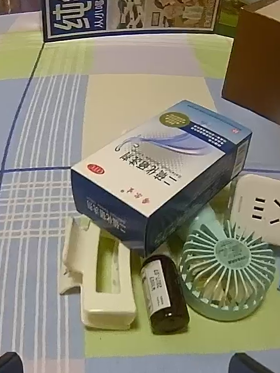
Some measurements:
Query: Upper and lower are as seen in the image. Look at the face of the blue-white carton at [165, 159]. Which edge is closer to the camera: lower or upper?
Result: Lower
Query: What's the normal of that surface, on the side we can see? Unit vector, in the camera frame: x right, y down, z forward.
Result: (0.01, -0.73, -0.69)
